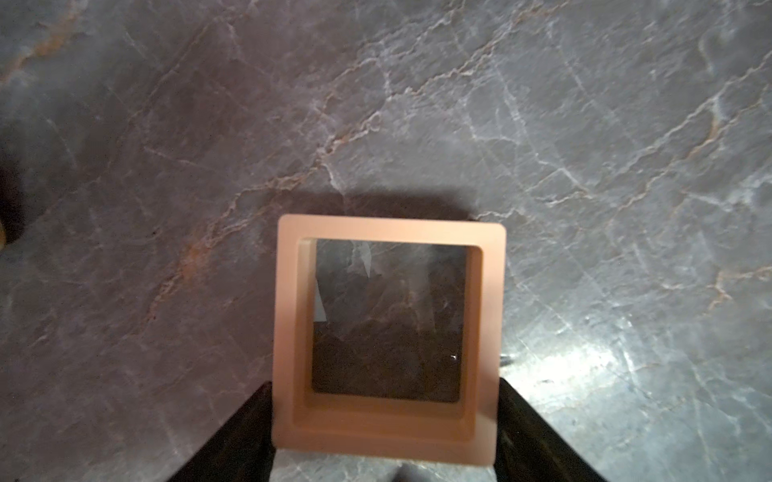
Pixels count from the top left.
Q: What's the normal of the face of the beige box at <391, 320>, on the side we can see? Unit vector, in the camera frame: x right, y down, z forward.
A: (-0.04, 0.02, -1.00)
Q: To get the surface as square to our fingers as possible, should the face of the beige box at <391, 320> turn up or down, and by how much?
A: turn it 26 degrees down
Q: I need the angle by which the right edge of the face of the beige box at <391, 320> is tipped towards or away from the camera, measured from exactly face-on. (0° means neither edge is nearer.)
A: 1 degree towards
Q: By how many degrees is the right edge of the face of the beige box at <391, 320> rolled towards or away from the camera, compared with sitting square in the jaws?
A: 3 degrees towards
